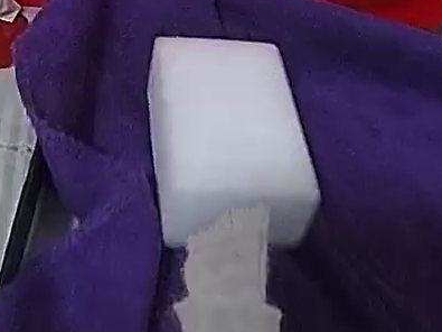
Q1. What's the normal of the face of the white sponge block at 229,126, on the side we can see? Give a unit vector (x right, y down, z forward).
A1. x=0.18, y=-0.63, z=-0.76

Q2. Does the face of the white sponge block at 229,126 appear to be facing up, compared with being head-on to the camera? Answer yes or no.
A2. yes

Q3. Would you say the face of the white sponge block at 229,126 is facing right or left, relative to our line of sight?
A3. right

